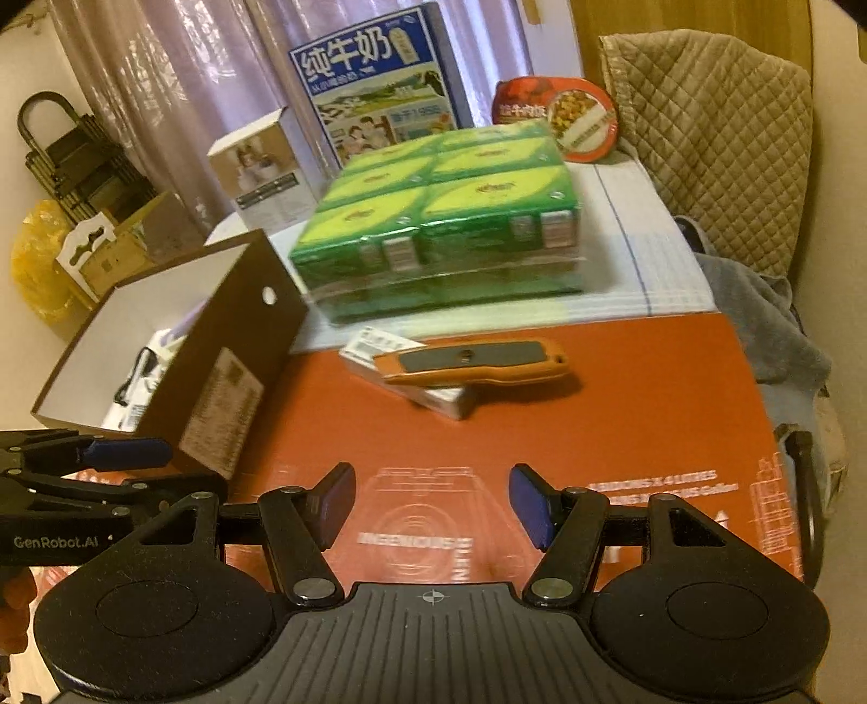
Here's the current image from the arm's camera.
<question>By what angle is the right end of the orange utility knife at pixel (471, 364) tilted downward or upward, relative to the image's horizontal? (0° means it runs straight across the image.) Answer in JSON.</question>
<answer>{"direction": "up", "degrees": 4}</answer>
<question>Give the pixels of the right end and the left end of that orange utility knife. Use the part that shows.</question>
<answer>(567, 358) and (374, 371)</answer>
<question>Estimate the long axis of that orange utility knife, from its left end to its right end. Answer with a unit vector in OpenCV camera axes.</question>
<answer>x=0.97, y=-0.07, z=-0.21</answer>
